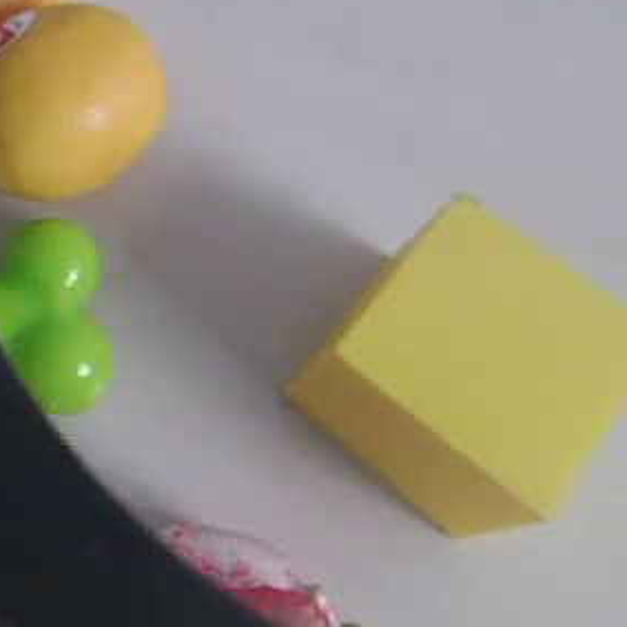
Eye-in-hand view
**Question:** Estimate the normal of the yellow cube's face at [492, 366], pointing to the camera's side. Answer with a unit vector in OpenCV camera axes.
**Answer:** [0.24, -0.26, -0.93]

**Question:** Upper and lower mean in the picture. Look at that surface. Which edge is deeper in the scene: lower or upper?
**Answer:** The upper edge

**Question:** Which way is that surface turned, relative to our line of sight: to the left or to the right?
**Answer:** To the right

